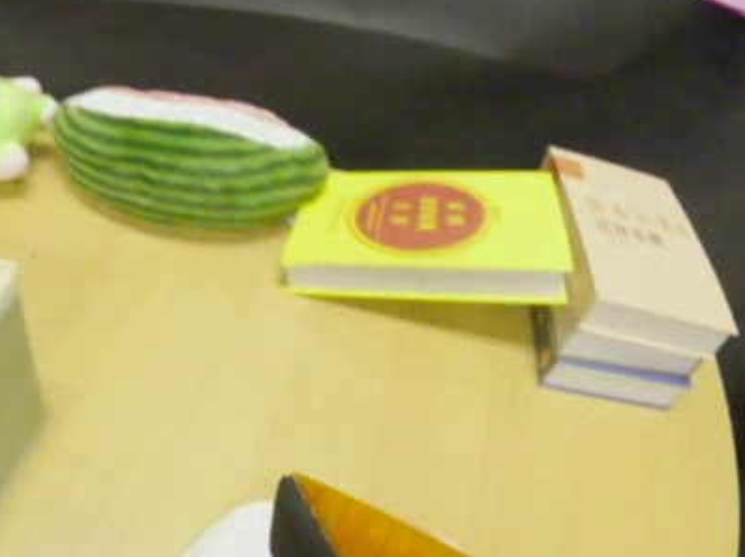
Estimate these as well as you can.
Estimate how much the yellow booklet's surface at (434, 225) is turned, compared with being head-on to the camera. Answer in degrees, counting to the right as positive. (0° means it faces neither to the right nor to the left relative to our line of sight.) -3
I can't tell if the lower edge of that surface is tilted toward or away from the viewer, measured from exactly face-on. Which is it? Toward.
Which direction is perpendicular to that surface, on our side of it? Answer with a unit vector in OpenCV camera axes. (-0.08, -0.73, -0.68)
